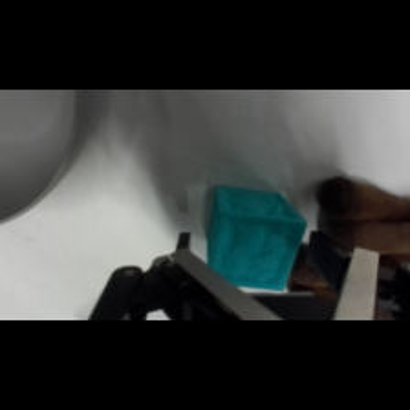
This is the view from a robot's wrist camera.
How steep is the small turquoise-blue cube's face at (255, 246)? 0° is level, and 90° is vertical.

1°

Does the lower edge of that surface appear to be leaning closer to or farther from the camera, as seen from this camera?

Farther

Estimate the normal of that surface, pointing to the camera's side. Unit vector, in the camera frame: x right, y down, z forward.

x=0.00, y=0.35, z=-0.94

